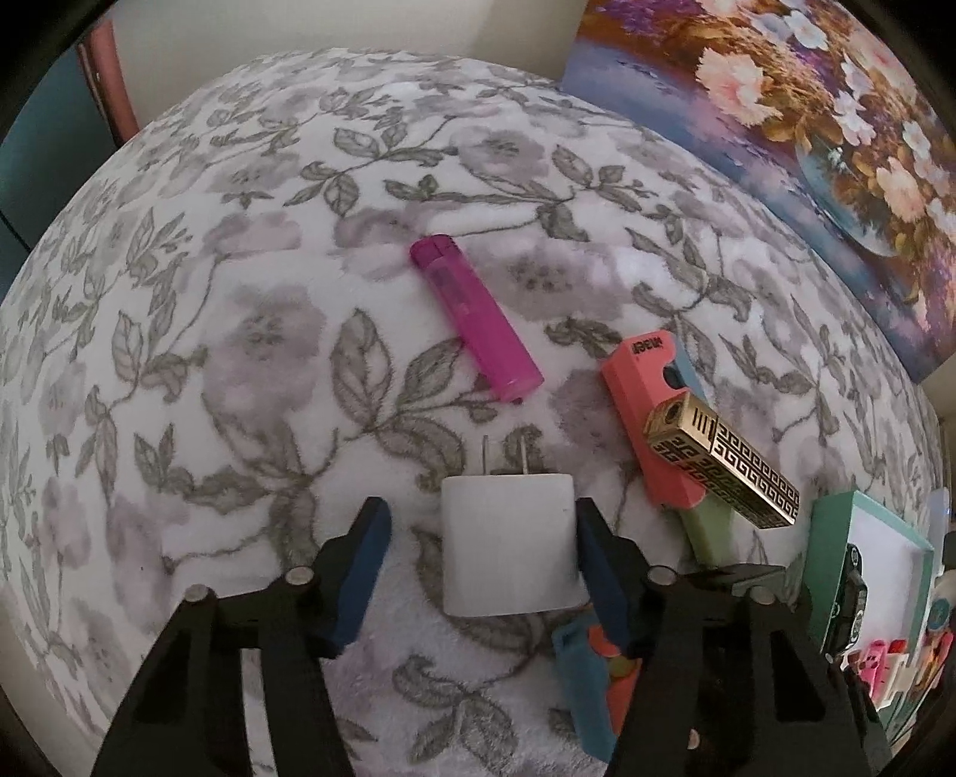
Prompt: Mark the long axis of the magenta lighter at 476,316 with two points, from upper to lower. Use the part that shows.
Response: 427,234 and 523,399

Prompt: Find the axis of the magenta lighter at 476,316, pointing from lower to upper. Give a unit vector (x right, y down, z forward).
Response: (-0.46, -0.86, 0.22)

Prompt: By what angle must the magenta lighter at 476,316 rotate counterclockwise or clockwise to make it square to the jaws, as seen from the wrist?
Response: Turn it CW by 30°

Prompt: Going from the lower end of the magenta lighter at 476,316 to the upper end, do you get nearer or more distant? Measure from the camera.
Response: More distant

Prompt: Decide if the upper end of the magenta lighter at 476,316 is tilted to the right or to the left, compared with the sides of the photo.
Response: Left

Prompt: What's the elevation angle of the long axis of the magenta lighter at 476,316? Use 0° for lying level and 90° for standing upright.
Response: 4°

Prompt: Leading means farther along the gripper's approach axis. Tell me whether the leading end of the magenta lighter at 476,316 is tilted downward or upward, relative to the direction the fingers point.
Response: Up

